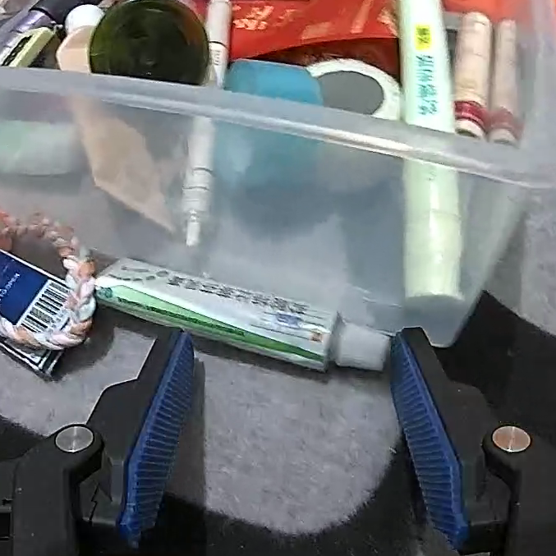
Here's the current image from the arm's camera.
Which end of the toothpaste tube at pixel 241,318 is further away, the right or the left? The left end
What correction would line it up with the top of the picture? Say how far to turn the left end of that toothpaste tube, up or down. Turn it down by 16 degrees
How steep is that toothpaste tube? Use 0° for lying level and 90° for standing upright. 2 degrees
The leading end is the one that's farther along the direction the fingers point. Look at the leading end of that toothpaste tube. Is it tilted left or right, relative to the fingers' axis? Left
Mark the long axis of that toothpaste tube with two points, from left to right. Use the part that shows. 97,275 and 386,356
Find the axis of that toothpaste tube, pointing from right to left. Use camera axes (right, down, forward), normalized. (-0.95, -0.24, 0.22)
